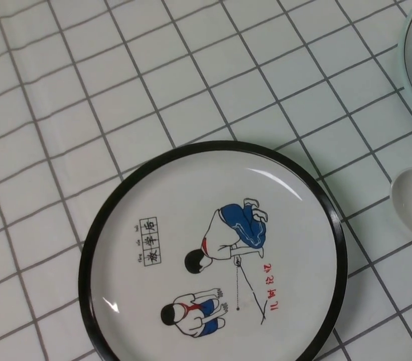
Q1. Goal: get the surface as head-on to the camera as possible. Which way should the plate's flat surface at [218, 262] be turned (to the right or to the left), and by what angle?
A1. turn it right by 12 degrees

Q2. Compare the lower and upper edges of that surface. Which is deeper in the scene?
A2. upper

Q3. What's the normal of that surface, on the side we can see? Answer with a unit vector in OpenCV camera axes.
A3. x=-0.22, y=-0.32, z=-0.92

